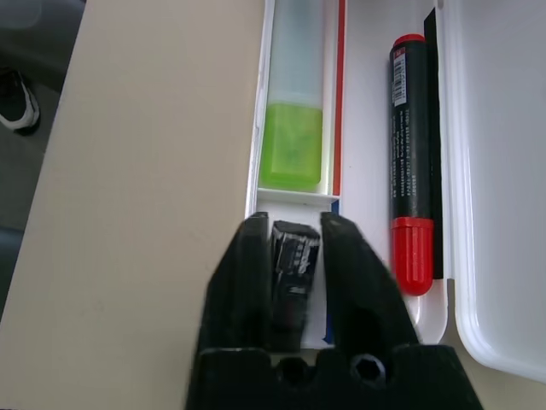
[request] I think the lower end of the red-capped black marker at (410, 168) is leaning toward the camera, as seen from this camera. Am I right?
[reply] yes
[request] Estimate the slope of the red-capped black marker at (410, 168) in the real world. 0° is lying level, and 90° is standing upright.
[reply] 1°
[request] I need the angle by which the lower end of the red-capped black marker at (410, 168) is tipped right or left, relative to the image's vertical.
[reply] right by 2°
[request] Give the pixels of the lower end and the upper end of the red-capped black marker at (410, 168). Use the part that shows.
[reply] (413, 295) and (406, 34)
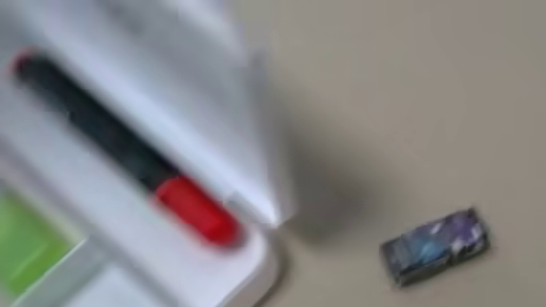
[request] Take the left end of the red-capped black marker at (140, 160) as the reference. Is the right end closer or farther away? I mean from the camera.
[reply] closer
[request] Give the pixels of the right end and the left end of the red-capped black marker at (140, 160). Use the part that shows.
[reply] (234, 242) and (19, 55)
